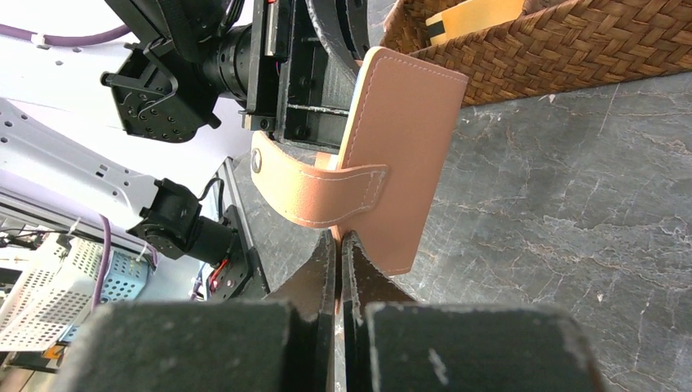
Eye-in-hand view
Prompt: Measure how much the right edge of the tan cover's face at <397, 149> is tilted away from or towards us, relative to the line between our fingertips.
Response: 24° away from us

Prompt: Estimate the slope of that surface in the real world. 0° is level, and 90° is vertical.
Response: 87°

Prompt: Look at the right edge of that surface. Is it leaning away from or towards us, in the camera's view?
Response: Away from us

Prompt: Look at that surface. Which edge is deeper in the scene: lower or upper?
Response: The lower edge

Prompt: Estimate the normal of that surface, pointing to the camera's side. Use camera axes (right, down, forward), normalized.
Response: [0.41, 0.34, -0.84]

